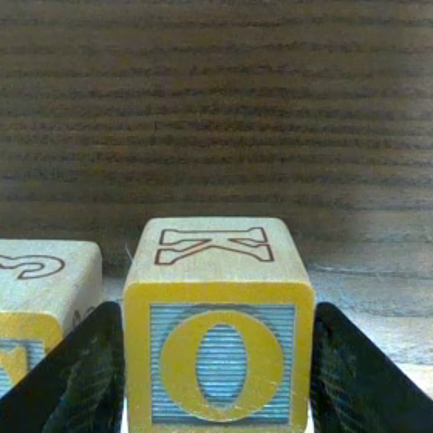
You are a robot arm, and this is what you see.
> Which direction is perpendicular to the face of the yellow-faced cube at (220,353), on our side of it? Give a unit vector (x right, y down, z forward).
[0.03, 0.27, -0.96]
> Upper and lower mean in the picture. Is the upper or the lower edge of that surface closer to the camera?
the upper edge
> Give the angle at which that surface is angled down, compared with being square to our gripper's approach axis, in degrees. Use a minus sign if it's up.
-17
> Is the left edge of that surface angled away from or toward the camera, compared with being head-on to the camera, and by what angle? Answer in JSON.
{"direction": "toward", "degrees": 2}
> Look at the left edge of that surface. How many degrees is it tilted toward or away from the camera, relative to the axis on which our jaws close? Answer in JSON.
{"direction": "toward", "degrees": 1}
